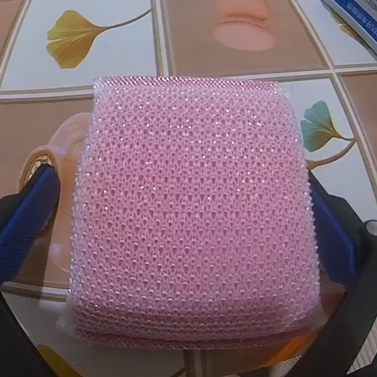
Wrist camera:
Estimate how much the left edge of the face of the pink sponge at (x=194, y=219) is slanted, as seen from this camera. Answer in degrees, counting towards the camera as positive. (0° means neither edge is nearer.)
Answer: 5
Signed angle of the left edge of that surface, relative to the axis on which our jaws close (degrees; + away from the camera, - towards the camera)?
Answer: 0
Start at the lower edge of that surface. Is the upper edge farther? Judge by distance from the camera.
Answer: yes
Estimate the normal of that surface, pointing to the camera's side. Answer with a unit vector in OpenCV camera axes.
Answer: [0.07, -0.32, -0.94]
